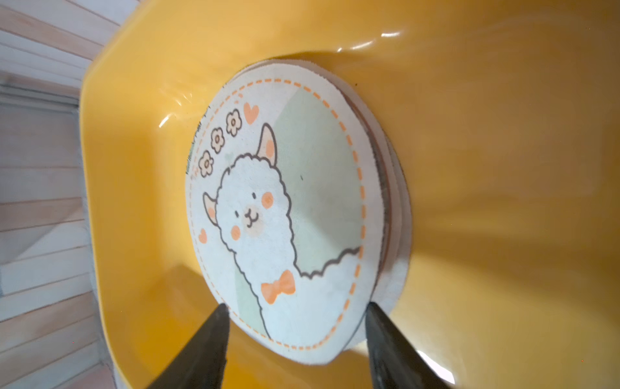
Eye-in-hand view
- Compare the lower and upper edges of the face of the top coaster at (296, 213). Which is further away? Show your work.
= Normal (right, down, forward): (-0.56, 0.08, -0.82)
Result: The lower edge
